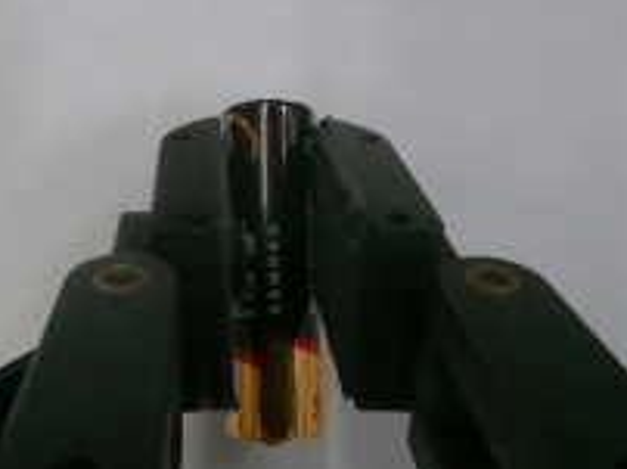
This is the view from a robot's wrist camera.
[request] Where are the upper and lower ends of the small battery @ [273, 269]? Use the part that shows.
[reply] [265, 100] and [281, 442]
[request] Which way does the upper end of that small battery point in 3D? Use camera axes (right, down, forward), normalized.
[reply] [-0.05, -0.99, 0.10]
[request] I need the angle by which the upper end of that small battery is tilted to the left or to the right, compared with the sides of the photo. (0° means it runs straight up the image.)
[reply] left by 3 deg
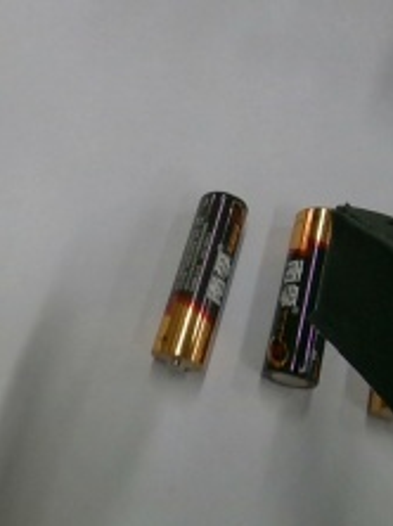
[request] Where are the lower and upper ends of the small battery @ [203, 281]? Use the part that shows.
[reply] [179, 368] and [227, 193]
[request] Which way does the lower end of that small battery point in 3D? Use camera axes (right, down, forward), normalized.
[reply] [-0.25, 0.88, -0.41]
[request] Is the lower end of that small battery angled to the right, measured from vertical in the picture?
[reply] no
